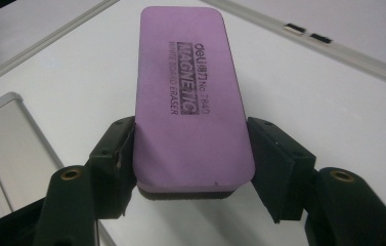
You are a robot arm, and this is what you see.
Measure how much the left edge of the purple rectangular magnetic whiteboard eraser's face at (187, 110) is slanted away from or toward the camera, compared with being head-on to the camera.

Toward by 7 degrees.

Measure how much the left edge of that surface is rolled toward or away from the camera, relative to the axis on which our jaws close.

Toward by 1 degree.

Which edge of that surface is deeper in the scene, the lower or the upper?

Upper.

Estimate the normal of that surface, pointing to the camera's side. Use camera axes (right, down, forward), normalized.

x=0.13, y=-0.46, z=-0.88

